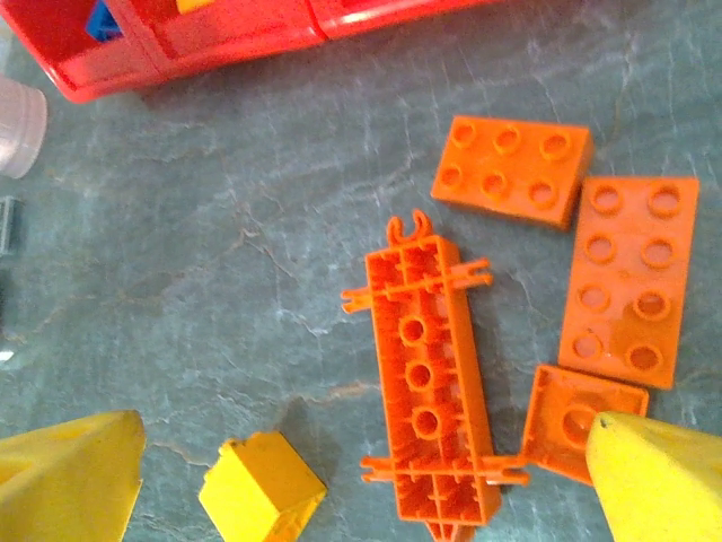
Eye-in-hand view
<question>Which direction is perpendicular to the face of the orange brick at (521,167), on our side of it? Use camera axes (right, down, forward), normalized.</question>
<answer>x=-0.53, y=-0.11, z=-0.84</answer>
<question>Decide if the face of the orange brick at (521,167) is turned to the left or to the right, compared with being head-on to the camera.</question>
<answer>left</answer>
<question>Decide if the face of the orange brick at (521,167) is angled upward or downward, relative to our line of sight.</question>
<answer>up</answer>
